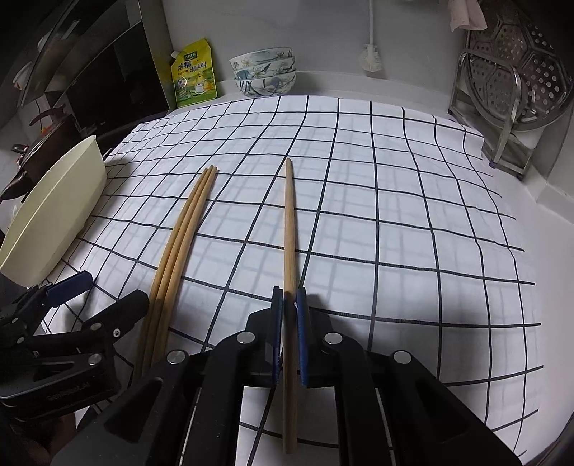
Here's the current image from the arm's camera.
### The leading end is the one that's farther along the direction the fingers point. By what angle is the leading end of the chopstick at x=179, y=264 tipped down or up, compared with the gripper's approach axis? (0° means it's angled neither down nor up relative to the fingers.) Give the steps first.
Ends: upper x=216, y=167; lower x=157, y=365
Axis, lower to upper (right, down, forward): x=0.04, y=-0.80, z=0.60
Fingers: x=0.00, y=-0.20, z=0.98
Result: up by 41°

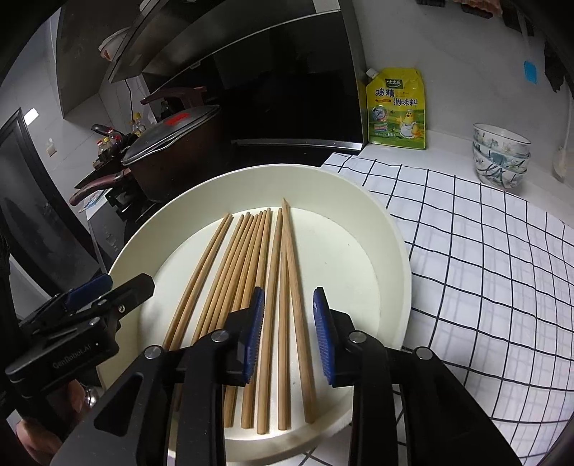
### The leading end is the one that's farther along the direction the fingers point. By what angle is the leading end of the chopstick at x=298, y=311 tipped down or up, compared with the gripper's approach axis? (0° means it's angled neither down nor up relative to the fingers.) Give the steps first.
Ends: upper x=283, y=198; lower x=312, y=422
Axis, lower to upper (right, down, forward): x=-0.09, y=-0.69, z=0.72
Fingers: x=0.00, y=-0.20, z=0.98
Result: up by 32°

